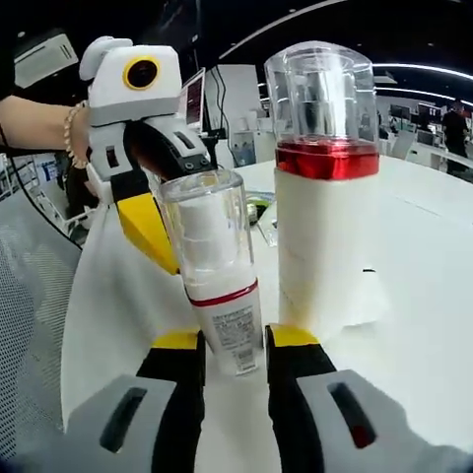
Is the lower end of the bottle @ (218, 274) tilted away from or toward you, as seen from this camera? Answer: away
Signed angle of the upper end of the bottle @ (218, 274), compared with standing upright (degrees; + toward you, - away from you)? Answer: -6
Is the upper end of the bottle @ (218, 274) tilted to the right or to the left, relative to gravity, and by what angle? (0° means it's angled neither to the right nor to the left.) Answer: right by 1 degree
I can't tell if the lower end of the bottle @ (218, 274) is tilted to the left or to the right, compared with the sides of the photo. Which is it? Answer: right
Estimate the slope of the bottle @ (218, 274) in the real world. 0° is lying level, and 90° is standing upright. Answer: 84 degrees
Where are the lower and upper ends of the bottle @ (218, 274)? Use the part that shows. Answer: (242, 373) and (198, 173)
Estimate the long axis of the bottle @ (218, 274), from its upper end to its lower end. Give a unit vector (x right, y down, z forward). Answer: (0.14, 0.91, 0.40)
